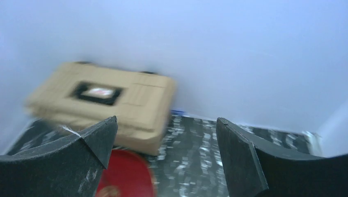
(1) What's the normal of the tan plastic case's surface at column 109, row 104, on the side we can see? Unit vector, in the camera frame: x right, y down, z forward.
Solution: [-0.01, -0.65, -0.76]
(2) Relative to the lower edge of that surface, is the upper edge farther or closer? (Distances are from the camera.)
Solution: farther
